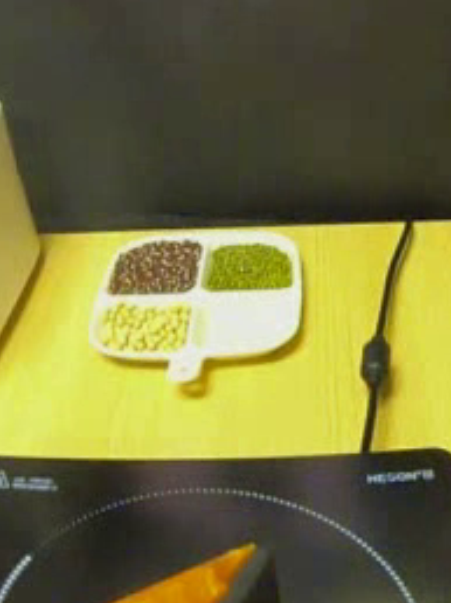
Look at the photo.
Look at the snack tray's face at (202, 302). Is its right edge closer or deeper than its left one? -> Closer.
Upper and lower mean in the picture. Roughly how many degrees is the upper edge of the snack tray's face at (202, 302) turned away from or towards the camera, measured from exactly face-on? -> Away by 50°.
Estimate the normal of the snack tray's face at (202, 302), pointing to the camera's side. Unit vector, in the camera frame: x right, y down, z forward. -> x=-0.10, y=-0.76, z=-0.64
